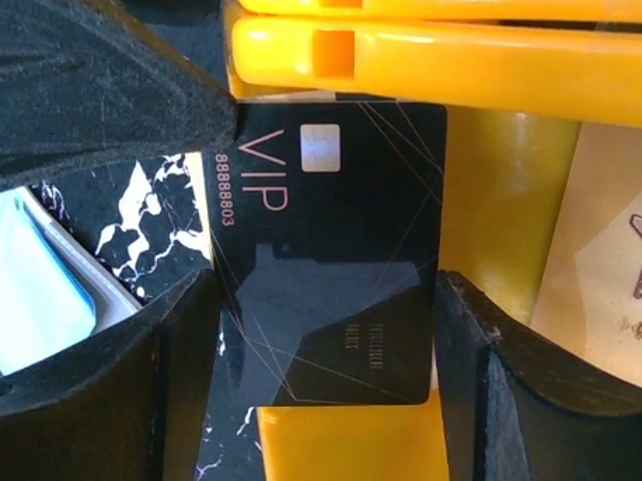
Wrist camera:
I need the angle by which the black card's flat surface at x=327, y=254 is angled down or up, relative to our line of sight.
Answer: Down by 29°
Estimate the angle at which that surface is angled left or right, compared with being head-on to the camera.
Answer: Left by 3°
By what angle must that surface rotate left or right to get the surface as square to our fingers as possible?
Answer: Turn it right by 1°
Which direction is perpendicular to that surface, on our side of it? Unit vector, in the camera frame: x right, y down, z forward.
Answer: x=-0.06, y=0.47, z=-0.88
